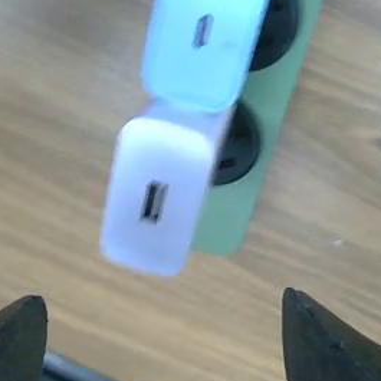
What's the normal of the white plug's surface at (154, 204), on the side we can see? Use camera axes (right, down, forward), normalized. [-0.15, 0.38, -0.91]
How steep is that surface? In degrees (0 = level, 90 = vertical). 2°.
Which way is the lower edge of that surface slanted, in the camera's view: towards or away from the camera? Away from the camera.
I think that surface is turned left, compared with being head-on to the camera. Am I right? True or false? True.
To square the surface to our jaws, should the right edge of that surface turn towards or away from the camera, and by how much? Turn it away from the camera by 9°.
